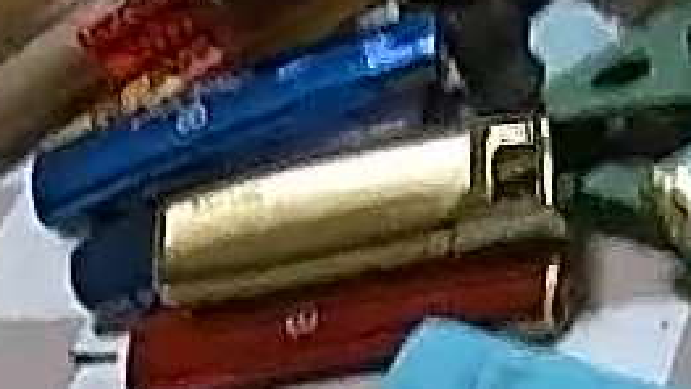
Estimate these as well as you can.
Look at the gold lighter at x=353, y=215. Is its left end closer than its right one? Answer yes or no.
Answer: No.
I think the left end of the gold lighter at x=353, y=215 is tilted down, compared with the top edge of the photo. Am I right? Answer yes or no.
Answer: Yes.
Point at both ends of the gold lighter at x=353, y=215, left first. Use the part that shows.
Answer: x=150, y=265 and x=558, y=175
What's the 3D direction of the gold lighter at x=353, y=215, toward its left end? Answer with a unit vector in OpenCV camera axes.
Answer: [-0.87, 0.21, 0.44]
